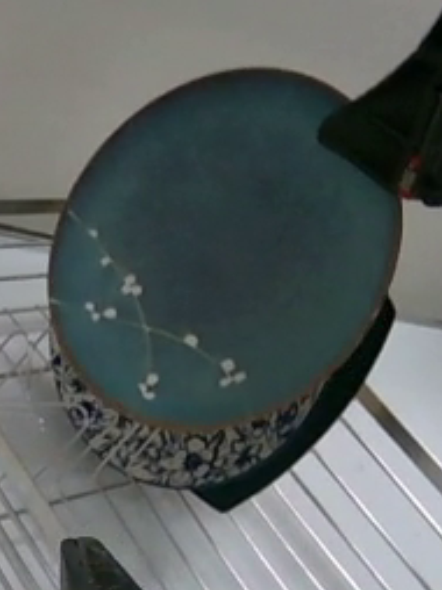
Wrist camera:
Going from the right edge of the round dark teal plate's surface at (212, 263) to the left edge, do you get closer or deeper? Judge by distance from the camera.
Deeper
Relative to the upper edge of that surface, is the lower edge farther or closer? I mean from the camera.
Closer
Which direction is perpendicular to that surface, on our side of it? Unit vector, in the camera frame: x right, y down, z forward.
(-0.29, -0.13, -0.95)
